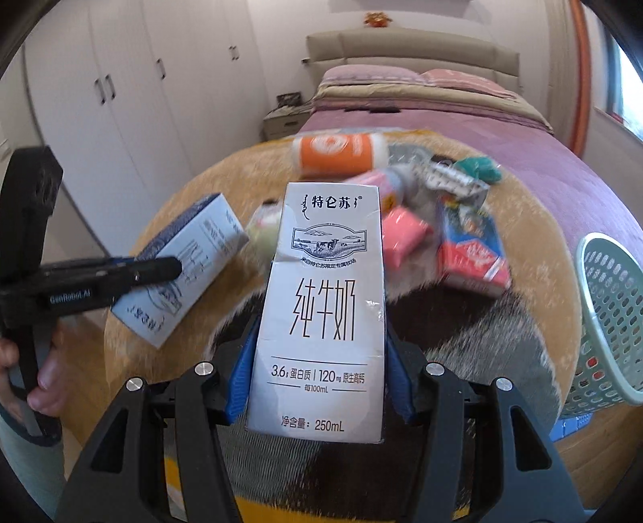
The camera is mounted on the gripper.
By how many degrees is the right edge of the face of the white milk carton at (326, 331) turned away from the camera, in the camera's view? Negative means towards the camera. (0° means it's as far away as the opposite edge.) -1
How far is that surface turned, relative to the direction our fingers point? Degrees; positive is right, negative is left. -4
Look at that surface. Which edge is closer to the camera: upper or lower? Lower
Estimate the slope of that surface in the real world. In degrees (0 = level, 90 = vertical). 13°
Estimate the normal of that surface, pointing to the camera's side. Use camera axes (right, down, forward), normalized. x=-0.04, y=-0.50, z=-0.87
